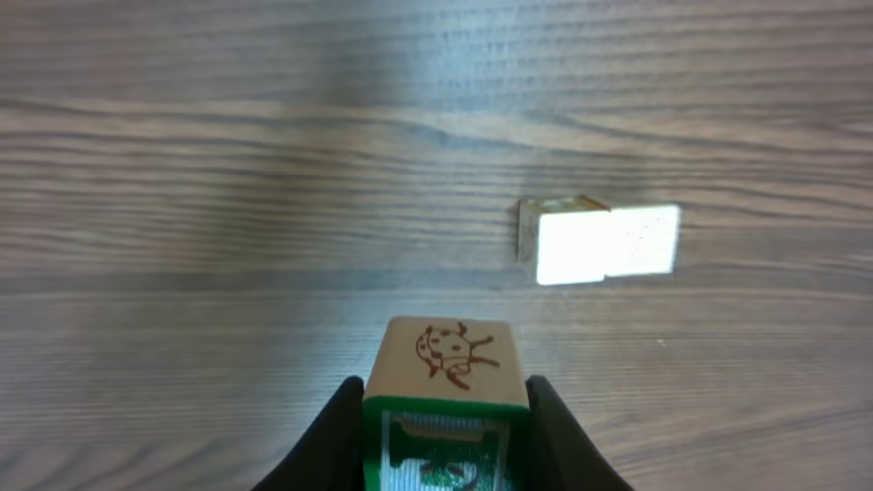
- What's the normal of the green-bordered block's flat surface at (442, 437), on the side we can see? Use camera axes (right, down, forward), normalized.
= (0.01, 0.23, -0.97)
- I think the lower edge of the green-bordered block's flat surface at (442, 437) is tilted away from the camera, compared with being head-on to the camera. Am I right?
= Yep
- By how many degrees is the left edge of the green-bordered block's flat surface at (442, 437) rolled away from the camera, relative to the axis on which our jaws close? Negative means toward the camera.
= -1
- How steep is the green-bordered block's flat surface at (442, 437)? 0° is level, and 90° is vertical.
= 7°
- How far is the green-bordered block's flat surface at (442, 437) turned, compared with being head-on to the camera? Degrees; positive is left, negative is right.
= -2
